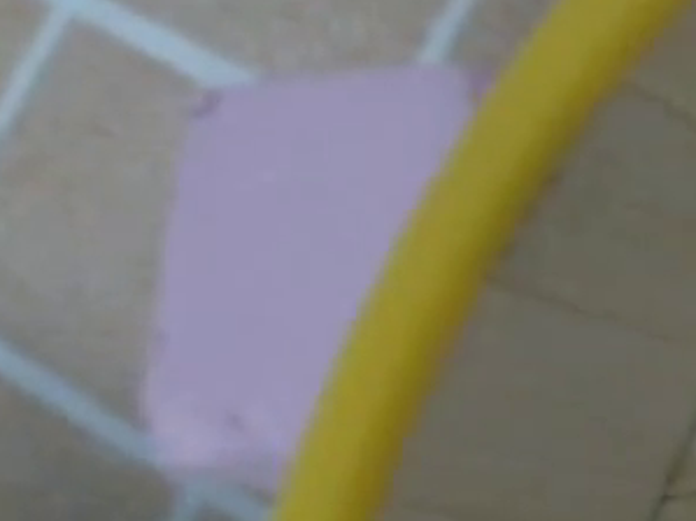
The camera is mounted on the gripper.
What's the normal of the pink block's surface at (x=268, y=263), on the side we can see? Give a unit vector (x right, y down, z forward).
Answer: (-0.65, -0.30, -0.70)
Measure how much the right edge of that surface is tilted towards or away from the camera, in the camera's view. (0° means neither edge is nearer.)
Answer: Towards by 44 degrees
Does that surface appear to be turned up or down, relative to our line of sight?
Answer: Up
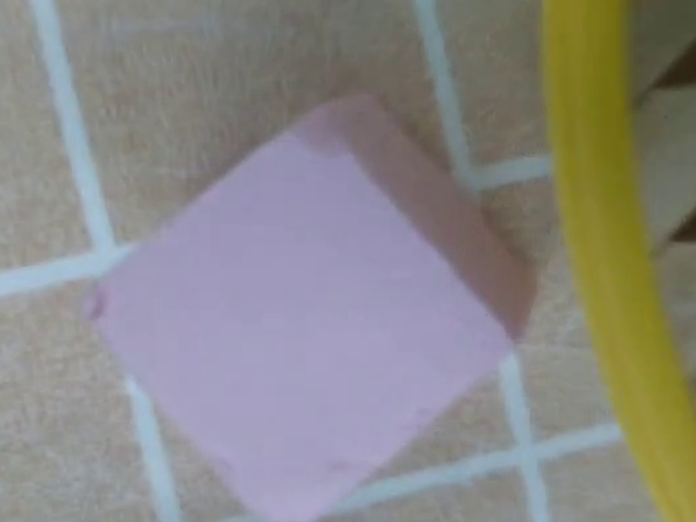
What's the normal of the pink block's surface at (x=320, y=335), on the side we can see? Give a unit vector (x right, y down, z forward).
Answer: (-0.29, 0.11, -0.95)
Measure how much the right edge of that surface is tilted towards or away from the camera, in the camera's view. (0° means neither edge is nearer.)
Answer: Towards by 18 degrees
